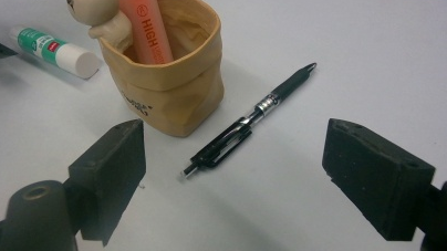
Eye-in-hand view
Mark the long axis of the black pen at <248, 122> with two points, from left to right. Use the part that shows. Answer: <185, 178> and <314, 62>
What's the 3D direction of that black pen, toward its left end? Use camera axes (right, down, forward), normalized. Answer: x=-0.71, y=0.61, z=-0.35
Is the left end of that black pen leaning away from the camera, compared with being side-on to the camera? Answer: no
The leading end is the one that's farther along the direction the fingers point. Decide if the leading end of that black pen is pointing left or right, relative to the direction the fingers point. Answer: right
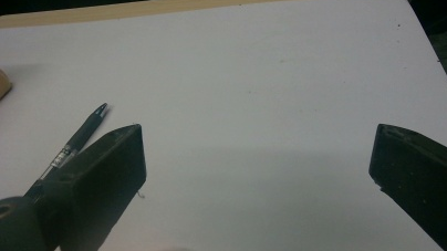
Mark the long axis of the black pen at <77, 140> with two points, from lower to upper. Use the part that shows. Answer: <42, 181> and <108, 105>
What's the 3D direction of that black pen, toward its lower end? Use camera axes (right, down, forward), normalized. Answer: x=-0.36, y=0.77, z=-0.52
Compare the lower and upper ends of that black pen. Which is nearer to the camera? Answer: the lower end
